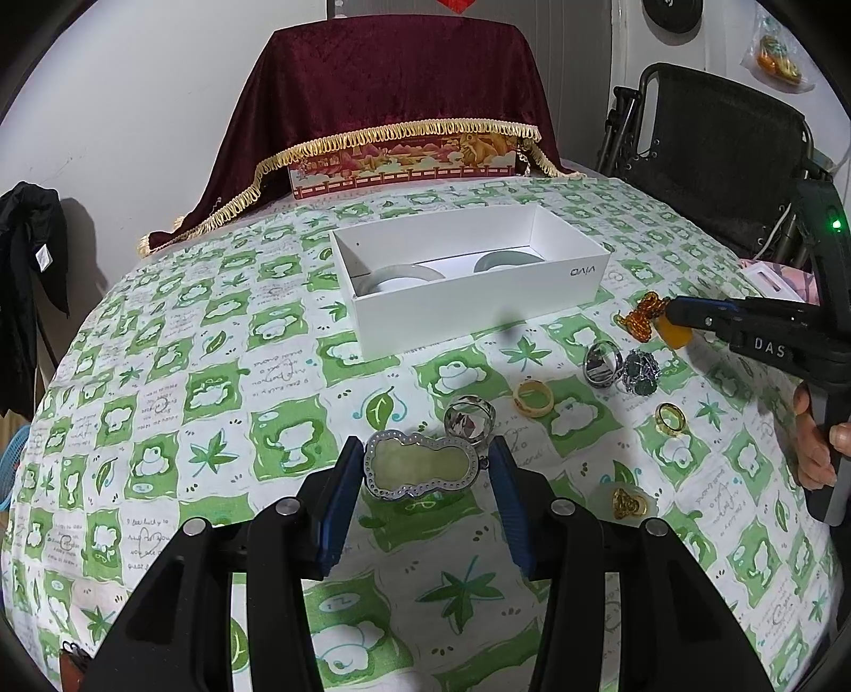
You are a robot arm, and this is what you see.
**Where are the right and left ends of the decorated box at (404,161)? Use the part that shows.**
(519,155) and (290,183)

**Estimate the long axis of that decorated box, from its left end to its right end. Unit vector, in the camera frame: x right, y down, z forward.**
(0.97, -0.21, 0.13)

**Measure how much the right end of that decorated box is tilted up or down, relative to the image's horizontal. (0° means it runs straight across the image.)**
7 deg up

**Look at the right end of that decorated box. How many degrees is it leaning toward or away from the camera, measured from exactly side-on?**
11 deg away from the camera

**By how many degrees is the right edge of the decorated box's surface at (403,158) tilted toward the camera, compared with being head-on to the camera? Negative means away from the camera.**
-11

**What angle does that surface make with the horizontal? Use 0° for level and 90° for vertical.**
88 deg

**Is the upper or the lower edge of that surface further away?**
the lower edge

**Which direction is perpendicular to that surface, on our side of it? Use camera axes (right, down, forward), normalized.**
(0.24, 0.69, -0.68)

